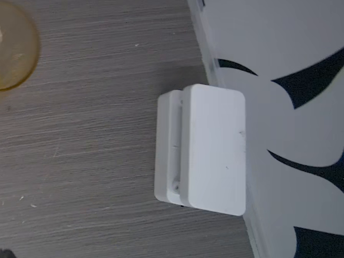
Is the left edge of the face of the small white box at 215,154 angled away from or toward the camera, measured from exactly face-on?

toward

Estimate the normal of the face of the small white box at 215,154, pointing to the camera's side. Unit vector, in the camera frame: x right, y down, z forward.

[0.63, -0.12, -0.76]

